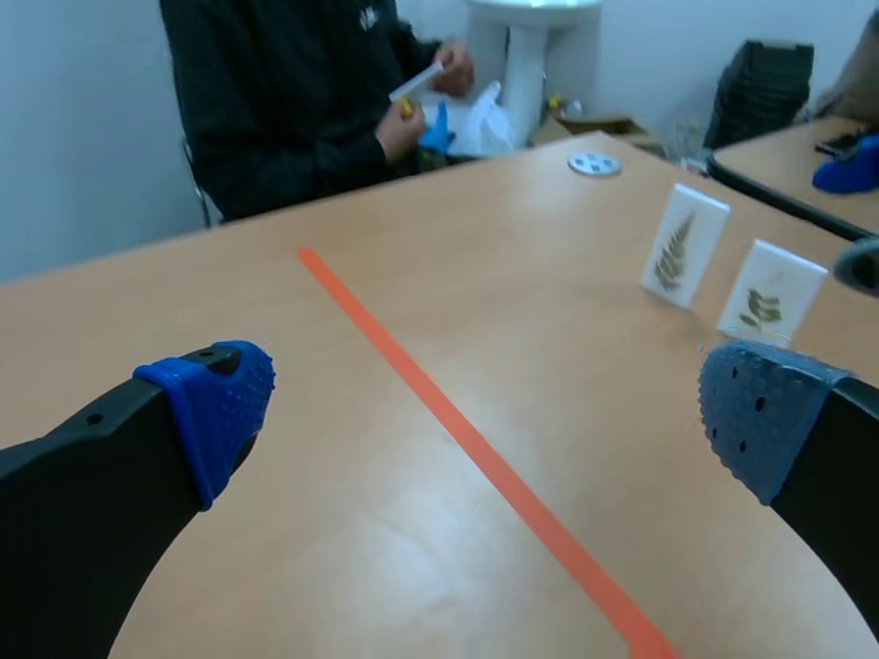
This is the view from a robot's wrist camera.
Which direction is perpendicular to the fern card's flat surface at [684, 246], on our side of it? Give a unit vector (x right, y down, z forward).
[-0.64, 0.46, -0.62]

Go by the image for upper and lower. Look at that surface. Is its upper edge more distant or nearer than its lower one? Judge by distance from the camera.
nearer

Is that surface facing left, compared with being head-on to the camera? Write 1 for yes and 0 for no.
1

